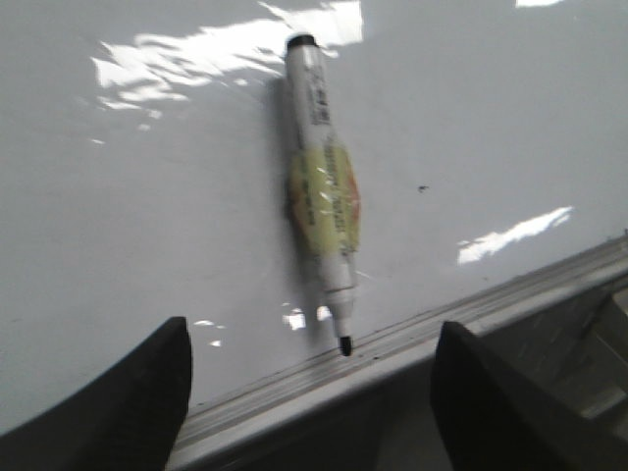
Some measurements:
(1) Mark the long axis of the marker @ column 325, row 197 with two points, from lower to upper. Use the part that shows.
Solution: column 350, row 355 and column 300, row 34
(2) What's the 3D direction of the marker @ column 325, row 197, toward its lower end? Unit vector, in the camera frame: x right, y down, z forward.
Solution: x=0.15, y=0.99, z=-0.05
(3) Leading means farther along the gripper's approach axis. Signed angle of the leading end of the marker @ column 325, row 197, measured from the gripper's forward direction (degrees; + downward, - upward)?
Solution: -64
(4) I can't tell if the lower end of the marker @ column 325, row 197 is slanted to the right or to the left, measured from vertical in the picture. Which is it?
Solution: right
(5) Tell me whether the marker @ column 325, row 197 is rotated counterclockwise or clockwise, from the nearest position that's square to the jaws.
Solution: CCW
